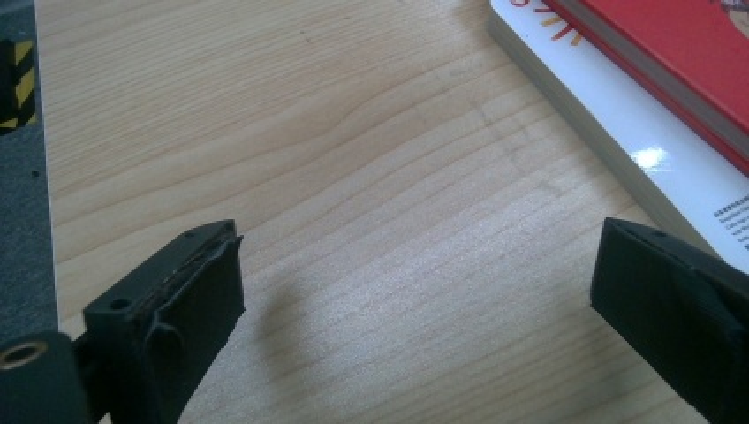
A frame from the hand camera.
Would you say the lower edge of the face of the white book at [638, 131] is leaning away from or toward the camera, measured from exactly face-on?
Toward.
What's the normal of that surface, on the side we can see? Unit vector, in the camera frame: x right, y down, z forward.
x=-0.12, y=-0.39, z=-0.91
